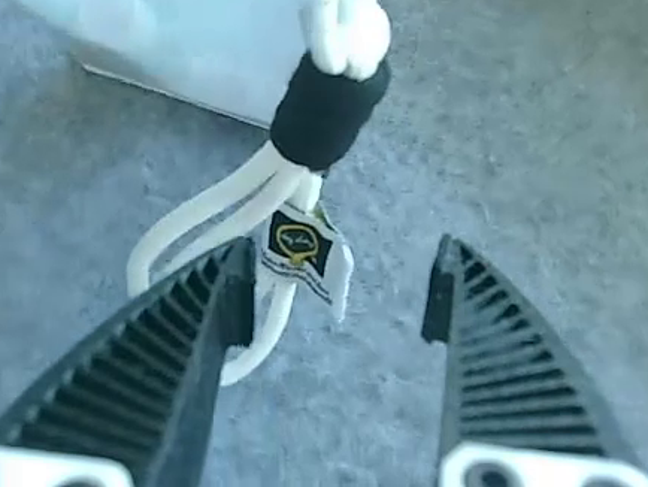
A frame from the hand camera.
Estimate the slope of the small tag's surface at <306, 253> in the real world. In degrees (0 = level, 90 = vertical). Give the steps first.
Normal (right, down, forward): x=-0.34, y=0.66, z=-0.67
Up: x=0.20, y=-0.50, z=-0.84
Result: 80 degrees.
